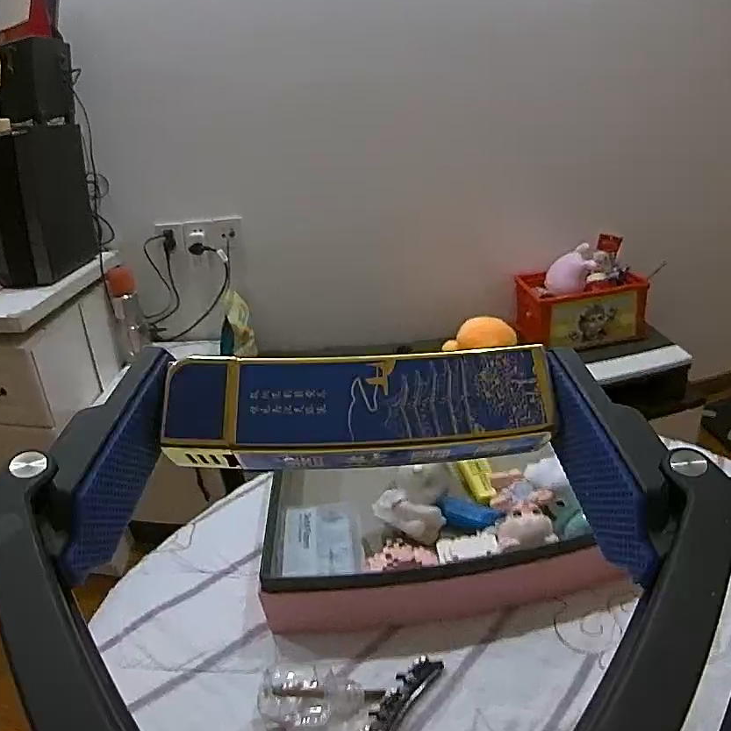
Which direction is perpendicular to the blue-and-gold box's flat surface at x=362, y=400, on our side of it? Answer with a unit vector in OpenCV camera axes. (-0.01, -0.33, -0.94)
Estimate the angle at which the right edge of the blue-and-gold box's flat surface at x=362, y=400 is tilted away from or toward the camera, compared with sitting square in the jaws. toward the camera by 3 degrees
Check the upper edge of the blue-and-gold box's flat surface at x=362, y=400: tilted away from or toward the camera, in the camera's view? away from the camera
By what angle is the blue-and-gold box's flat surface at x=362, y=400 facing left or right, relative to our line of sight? left by 1 degree
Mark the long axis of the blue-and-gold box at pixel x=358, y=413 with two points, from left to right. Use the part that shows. x=162, y=411 and x=553, y=397
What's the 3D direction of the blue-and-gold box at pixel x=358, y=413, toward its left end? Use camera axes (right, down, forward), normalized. (-1.00, 0.04, 0.00)
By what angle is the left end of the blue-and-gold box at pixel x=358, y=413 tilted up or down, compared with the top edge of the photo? down by 2 degrees
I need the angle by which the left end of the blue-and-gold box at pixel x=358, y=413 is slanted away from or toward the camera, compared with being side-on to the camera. away from the camera by 1 degree
